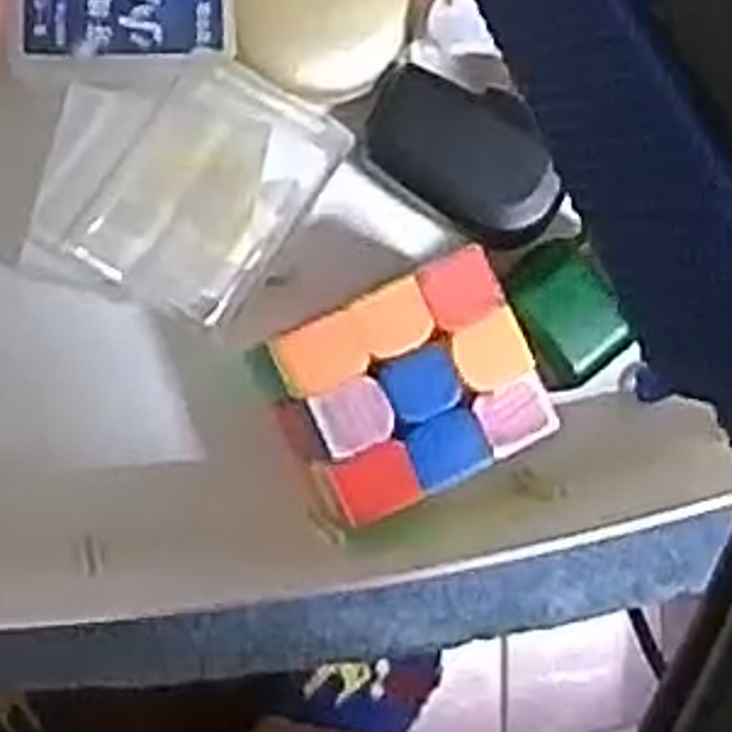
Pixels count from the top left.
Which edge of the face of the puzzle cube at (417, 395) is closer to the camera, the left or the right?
the left edge
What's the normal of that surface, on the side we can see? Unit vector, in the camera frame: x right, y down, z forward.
(0.19, 0.00, -0.98)
